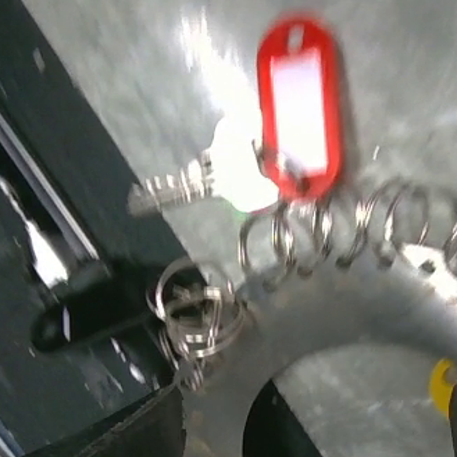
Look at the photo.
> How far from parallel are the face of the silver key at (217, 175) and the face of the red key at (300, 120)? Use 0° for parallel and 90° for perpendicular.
8 deg
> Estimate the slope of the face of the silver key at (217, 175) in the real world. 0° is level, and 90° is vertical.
1 deg
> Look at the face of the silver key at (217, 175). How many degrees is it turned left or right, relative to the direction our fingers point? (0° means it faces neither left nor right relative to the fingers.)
Left by 13 deg
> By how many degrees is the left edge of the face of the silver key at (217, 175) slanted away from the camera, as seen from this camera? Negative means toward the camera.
23
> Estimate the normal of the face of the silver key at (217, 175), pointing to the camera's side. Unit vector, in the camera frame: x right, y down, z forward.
(-0.38, 0.08, -0.92)
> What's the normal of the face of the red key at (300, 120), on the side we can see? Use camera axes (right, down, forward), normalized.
(-0.41, -0.06, -0.91)
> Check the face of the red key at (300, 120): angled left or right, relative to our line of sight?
Left
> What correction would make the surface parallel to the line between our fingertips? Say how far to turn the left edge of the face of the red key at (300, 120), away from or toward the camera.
Turn it toward the camera by 13 deg
